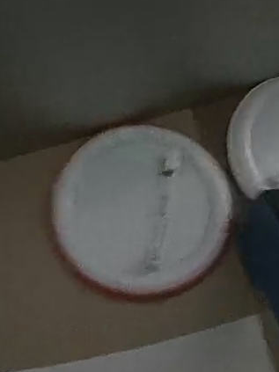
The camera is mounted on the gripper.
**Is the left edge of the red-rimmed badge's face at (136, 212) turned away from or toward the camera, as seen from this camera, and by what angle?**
toward by 6°

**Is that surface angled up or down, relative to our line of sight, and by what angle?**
up by 17°

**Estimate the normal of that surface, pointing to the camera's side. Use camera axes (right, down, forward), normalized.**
x=0.10, y=-0.33, z=-0.94

